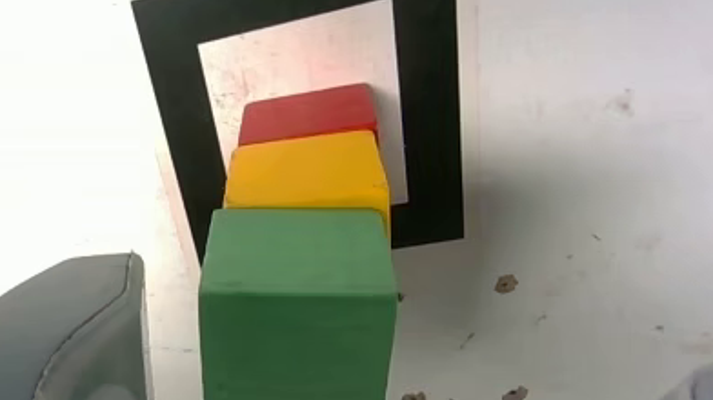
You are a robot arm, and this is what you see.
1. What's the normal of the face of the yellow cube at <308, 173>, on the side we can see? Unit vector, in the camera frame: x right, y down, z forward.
(-0.05, -0.90, -0.44)
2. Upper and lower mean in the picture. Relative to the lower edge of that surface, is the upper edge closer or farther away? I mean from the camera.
Farther away.
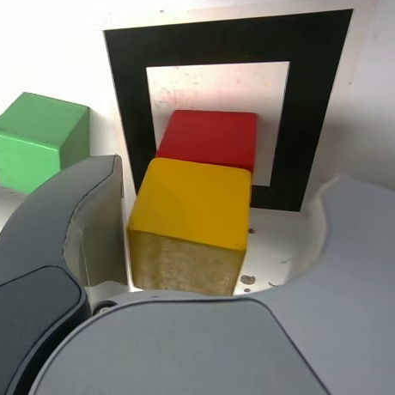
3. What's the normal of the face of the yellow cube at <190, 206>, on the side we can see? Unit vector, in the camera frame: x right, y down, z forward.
(0.05, -0.68, -0.73)
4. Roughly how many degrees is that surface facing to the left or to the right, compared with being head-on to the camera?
Right by 3 degrees.
